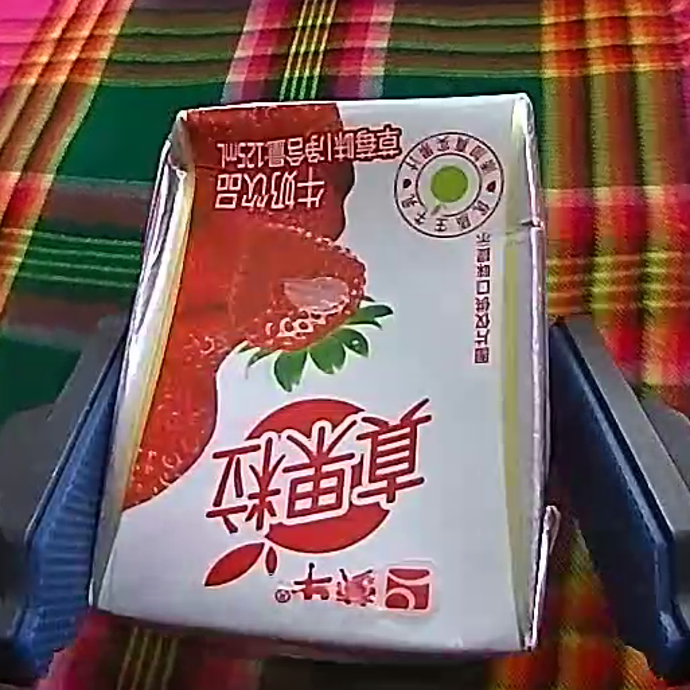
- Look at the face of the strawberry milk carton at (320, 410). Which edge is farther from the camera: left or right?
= left
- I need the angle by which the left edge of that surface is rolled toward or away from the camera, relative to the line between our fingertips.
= 13° away
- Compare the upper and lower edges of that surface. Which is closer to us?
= lower
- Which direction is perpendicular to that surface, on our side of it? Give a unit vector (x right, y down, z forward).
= (-0.21, -0.36, -0.91)
